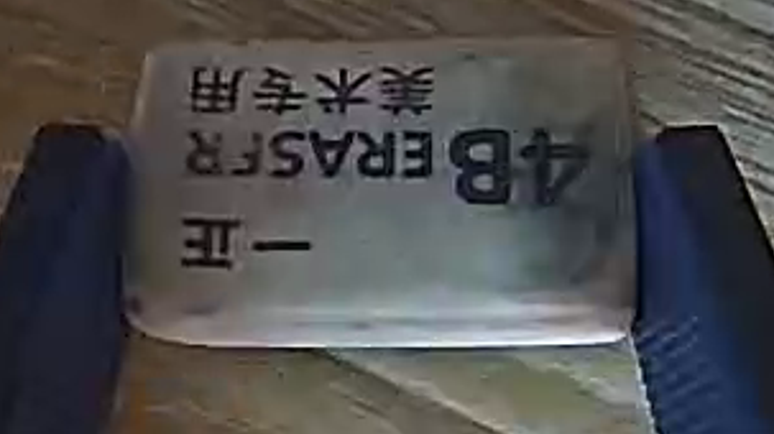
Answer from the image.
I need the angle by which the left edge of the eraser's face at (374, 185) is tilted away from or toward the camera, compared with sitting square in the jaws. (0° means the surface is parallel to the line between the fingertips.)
2 deg away
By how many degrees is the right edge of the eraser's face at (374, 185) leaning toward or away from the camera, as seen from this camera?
2 deg toward
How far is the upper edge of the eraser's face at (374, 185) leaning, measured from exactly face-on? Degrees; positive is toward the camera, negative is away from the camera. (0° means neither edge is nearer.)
-19
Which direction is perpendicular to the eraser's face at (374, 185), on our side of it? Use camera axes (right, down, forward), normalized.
[-0.02, -0.31, -0.95]
